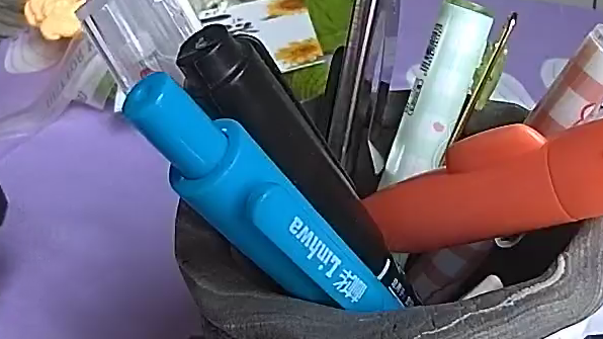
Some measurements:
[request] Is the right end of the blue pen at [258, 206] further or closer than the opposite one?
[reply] Further
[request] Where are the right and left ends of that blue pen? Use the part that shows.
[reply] [383, 326] and [137, 81]
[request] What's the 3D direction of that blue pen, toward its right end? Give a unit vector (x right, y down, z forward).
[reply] (0.57, 0.63, 0.52)
